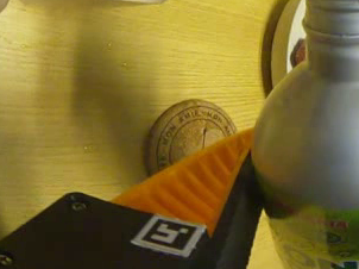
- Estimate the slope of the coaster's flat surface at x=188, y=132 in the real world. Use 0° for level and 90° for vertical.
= 3°
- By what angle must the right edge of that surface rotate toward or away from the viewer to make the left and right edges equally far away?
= Turn it toward the viewer by 39°
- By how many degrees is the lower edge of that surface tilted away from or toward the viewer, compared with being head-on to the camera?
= Away from the viewer by 3°
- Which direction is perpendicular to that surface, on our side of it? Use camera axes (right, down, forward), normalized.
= [0.62, 0.05, -0.79]
